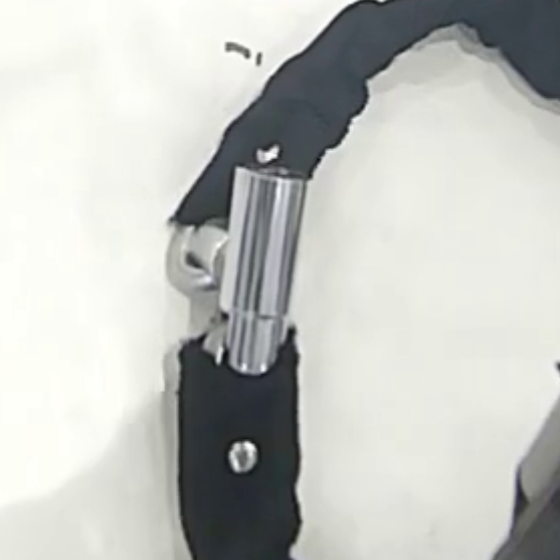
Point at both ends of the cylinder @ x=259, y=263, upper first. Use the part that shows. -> x=268, y=156 and x=250, y=375
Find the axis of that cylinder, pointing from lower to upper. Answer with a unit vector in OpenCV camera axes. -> x=0.09, y=-0.97, z=-0.21
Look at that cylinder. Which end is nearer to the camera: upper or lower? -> upper
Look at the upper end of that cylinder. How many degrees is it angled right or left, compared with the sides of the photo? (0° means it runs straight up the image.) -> right by 5°
